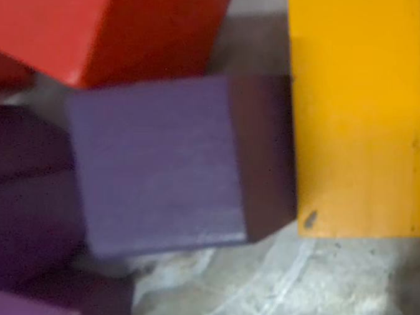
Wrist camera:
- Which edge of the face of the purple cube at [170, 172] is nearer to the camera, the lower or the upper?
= Upper
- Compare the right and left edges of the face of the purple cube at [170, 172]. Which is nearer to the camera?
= Right
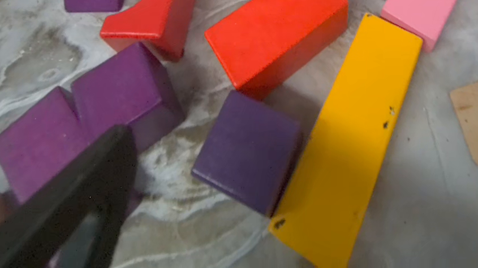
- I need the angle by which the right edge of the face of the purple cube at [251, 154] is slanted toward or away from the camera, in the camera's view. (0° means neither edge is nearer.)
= Toward by 10 deg
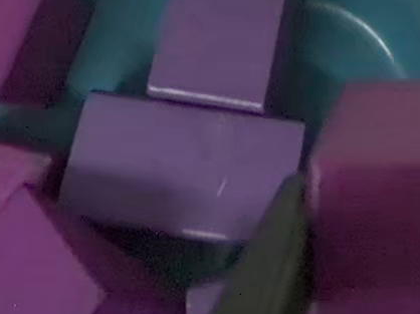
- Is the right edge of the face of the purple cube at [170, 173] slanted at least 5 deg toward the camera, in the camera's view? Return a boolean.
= True
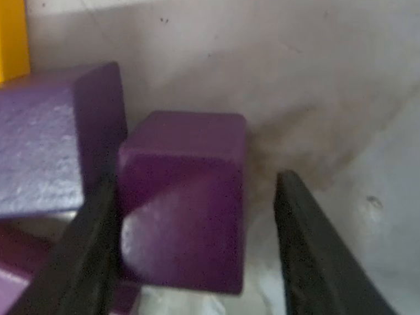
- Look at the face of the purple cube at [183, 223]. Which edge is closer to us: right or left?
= Right
